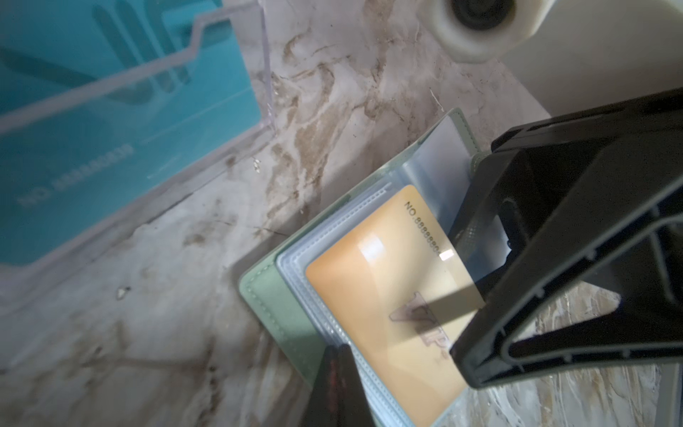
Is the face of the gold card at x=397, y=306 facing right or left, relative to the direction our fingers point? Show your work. Normal (right, down, forward): [0.16, -0.06, -0.98]
Fingers: [-0.03, -0.41, 0.91]
Result: Right
